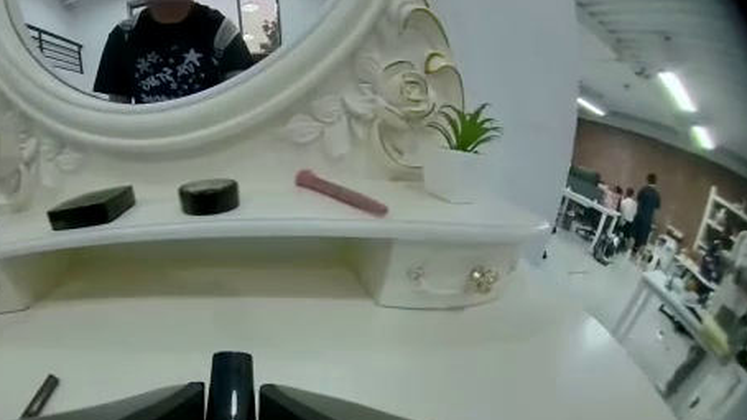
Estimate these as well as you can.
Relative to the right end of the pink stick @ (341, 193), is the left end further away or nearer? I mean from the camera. Further away
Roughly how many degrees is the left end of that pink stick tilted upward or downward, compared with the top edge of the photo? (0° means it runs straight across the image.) 23 degrees up
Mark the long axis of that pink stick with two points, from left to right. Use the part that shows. (296, 175) and (387, 213)
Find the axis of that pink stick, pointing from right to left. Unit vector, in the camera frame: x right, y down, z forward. (-0.70, -0.33, 0.63)
